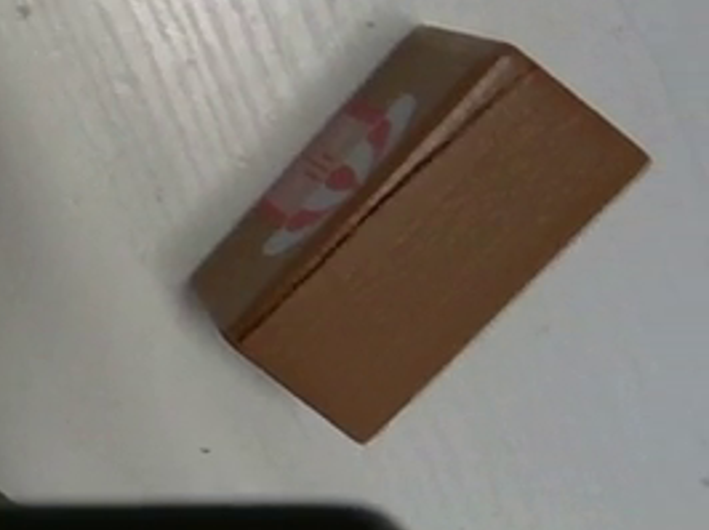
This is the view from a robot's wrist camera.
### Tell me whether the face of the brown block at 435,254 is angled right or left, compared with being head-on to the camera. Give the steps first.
Normal (right, down, forward): [0.33, 0.31, -0.89]
Result: right

